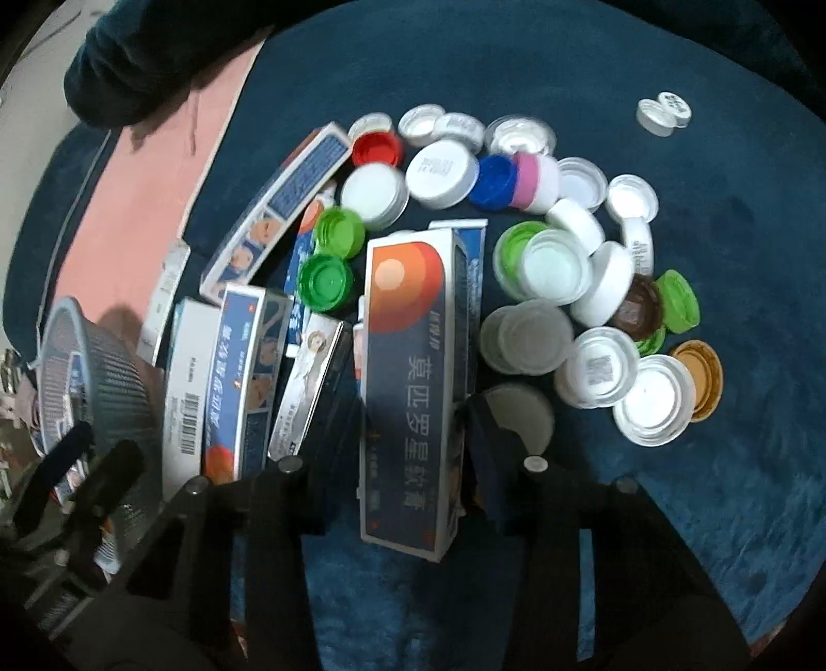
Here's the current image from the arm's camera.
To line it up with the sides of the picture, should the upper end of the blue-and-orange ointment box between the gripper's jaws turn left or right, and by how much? Turn it 1° left.
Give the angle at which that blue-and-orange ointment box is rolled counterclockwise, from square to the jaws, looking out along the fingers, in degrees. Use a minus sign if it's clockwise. 0
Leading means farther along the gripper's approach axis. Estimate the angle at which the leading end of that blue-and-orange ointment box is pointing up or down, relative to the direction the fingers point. 66° up.
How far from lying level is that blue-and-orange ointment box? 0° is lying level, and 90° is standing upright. 0°.
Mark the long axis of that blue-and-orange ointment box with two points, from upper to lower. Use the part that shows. (413, 228) and (410, 562)
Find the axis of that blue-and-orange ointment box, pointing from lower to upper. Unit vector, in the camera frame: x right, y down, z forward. (0.01, -0.99, 0.15)
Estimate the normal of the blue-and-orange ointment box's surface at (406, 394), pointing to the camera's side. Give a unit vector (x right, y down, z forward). (-0.37, -0.14, -0.92)
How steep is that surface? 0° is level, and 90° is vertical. 8°.
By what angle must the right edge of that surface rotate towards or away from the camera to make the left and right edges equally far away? Turn it 23° away from the camera.
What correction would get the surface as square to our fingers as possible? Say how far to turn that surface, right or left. Turn it 24° right.
